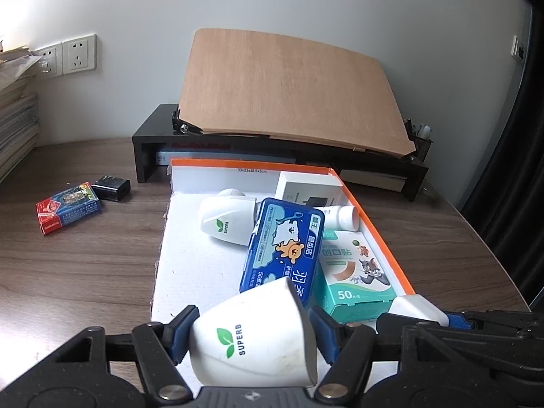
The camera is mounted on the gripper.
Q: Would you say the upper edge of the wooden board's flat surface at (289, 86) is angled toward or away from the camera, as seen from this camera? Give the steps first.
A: Normal (right, down, forward): x=0.21, y=-0.35, z=-0.91
Result: away from the camera
